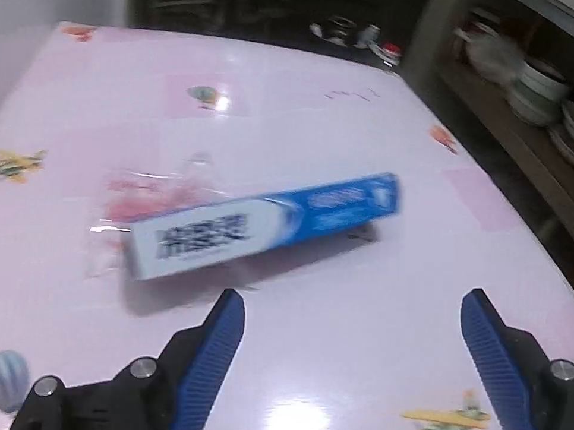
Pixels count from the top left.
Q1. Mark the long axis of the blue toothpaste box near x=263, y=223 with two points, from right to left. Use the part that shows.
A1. x=399, y=191 and x=128, y=255

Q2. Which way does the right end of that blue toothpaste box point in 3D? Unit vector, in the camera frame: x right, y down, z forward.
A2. [0.88, -0.20, 0.44]

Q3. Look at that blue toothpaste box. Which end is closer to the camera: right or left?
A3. left

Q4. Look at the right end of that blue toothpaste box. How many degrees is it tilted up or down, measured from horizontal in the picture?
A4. up by 13°

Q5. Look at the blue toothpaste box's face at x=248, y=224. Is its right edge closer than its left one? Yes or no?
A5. no

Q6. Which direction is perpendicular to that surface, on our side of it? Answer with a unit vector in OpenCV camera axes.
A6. [0.44, -0.02, -0.90]

